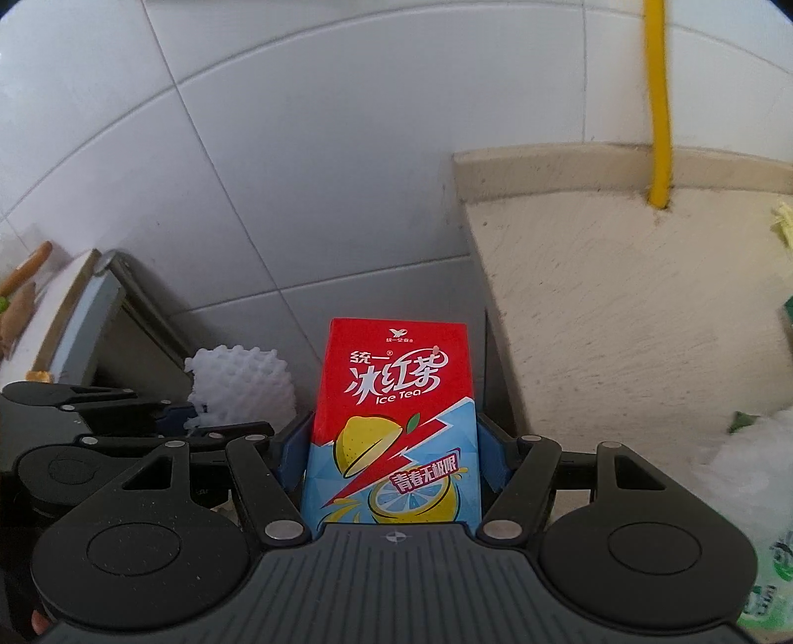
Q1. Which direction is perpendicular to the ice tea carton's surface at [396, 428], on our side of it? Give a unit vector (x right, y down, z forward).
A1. [0.00, -0.65, -0.76]

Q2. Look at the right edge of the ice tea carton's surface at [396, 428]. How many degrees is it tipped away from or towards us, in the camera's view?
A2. 0 deg.

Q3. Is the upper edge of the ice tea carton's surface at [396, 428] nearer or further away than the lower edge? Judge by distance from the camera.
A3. Further away.

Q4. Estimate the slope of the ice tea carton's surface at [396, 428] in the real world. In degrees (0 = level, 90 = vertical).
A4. 10 deg.

